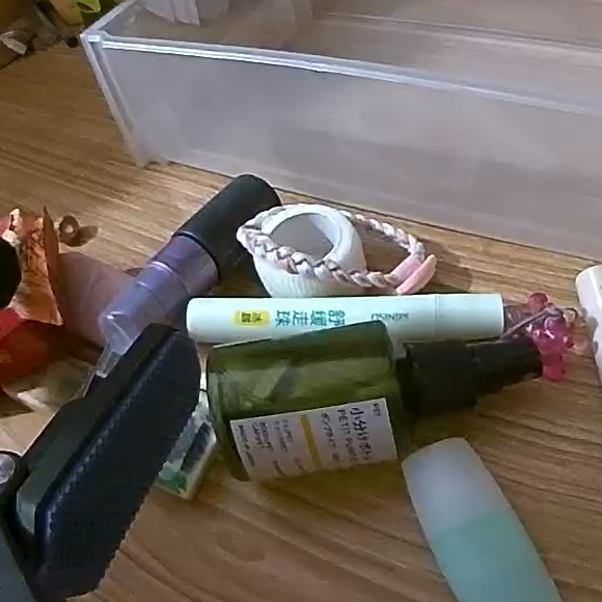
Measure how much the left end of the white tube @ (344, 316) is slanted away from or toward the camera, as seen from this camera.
7 degrees away
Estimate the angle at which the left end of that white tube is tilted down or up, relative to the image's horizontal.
0 degrees
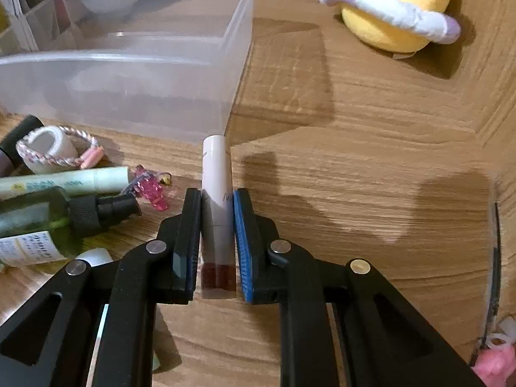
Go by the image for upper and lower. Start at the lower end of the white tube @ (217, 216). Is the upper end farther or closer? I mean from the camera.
Farther
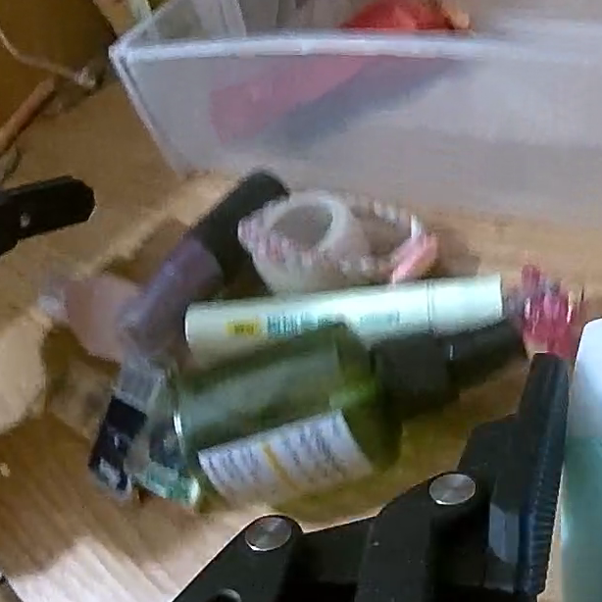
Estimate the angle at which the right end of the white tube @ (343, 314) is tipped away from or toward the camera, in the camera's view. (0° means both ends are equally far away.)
18 degrees toward
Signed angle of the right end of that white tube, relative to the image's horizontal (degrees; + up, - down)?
5
